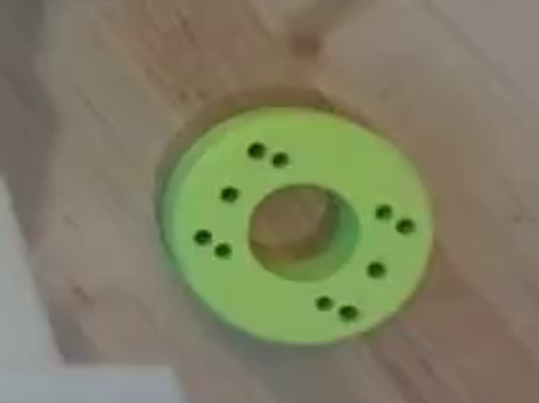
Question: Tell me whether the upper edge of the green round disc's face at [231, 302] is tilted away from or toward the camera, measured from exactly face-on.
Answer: toward the camera

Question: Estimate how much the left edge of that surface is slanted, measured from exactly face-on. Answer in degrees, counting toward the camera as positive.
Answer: 16

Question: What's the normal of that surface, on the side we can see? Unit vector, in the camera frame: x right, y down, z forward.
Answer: (0.30, 0.28, -0.91)

